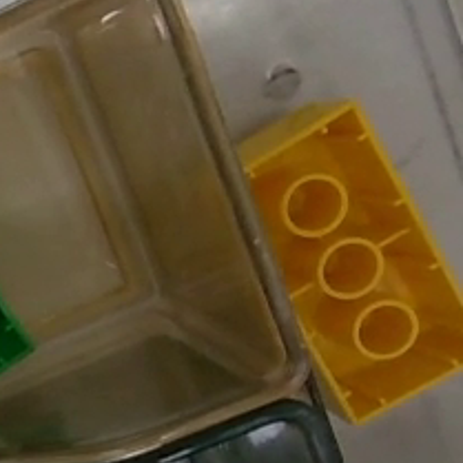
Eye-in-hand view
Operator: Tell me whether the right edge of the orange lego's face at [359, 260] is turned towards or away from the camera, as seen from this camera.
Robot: Away
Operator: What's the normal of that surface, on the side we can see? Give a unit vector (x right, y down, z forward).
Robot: x=0.39, y=0.08, z=-0.92
